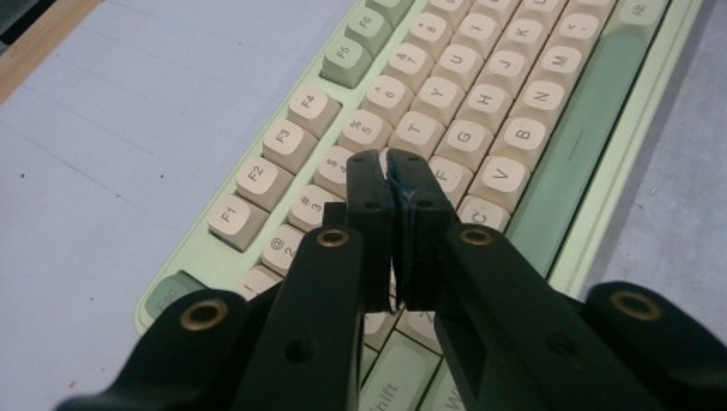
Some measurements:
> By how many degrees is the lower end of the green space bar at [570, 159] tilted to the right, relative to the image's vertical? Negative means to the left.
-25
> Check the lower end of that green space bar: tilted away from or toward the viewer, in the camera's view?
toward
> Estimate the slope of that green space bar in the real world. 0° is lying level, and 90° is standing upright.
0 degrees
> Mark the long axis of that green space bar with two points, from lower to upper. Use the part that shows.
[521, 265] and [629, 33]
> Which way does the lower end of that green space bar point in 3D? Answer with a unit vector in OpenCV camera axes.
x=-0.51, y=0.83, z=-0.23
